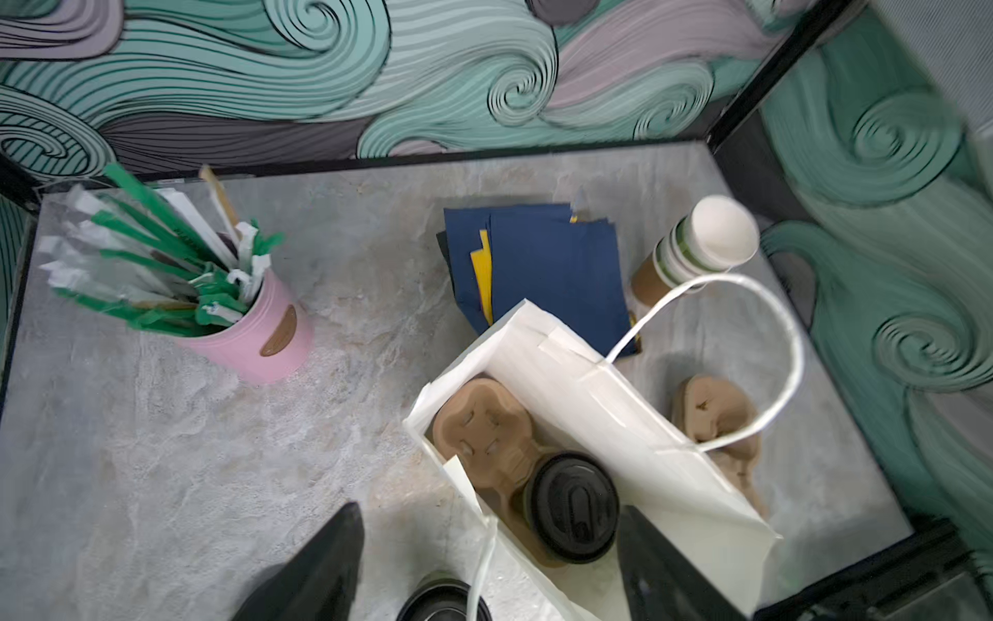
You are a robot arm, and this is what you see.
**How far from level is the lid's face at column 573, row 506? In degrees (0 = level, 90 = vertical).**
9°.

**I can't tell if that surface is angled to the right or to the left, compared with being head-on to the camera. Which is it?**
Right.

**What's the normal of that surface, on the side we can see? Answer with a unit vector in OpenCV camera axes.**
x=0.07, y=-0.48, z=-0.87

